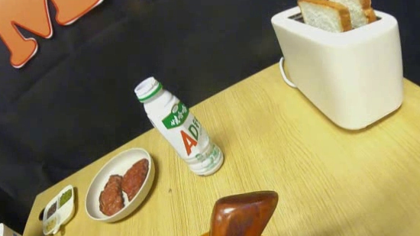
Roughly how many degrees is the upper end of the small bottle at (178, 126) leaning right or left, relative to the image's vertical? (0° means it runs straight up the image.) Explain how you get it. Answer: Ends: upper (142, 81); lower (216, 171)
Result: 39 deg left
